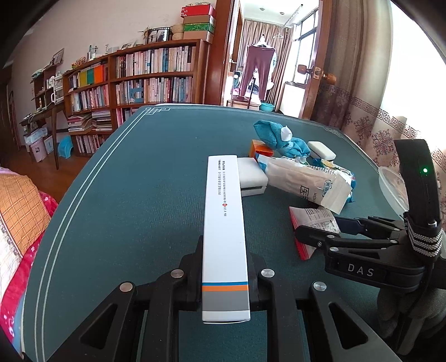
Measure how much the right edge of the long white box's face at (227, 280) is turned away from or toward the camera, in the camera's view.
0 degrees.

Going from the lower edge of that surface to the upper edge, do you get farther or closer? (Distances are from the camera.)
Farther.

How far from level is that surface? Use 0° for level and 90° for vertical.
8 degrees.

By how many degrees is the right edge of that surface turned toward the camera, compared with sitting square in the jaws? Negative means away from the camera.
2

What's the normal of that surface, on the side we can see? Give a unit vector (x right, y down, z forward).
(-0.02, -0.75, -0.66)

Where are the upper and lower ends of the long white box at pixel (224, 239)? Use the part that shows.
(222, 155) and (227, 323)

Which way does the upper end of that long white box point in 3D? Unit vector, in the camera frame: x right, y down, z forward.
(-0.02, -0.70, 0.71)

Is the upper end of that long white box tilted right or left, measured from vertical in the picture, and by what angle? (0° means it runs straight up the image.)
Left by 2 degrees.

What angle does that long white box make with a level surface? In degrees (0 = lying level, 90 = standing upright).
5 degrees.

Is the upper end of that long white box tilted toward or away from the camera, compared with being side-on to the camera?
Away.

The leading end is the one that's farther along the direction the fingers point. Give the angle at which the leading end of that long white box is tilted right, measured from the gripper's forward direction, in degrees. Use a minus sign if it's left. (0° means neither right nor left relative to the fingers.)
-2

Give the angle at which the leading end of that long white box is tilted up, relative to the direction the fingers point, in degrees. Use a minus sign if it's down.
34

